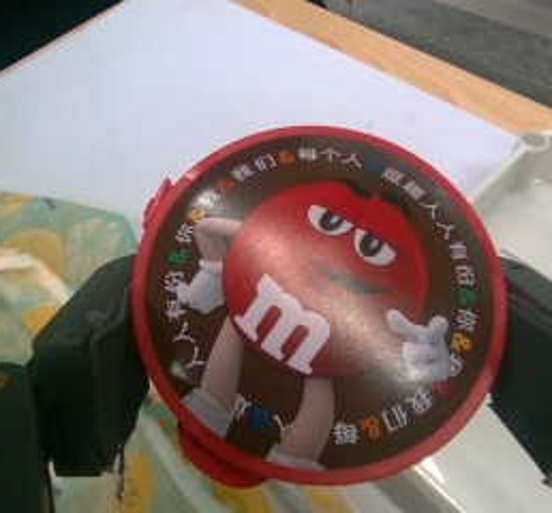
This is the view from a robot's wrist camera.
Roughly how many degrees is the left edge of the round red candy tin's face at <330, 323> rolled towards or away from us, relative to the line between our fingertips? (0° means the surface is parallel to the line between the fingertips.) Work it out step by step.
Normal (right, down, forward): (0.02, -0.29, -0.96)
Line between the fingertips: (1.00, 0.01, 0.02)
Result: 0°
